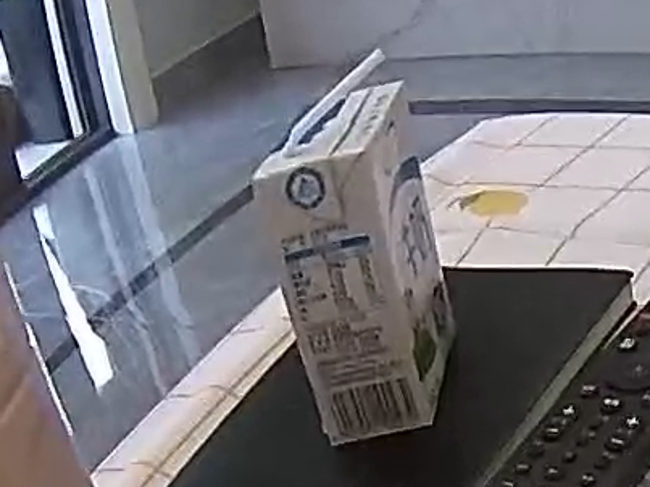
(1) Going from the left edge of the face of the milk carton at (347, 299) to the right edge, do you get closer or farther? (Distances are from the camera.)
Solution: Closer.
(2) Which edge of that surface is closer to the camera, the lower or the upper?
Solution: Upper.
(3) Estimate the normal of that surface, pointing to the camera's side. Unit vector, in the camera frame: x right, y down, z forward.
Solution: [-0.18, 0.44, -0.88]
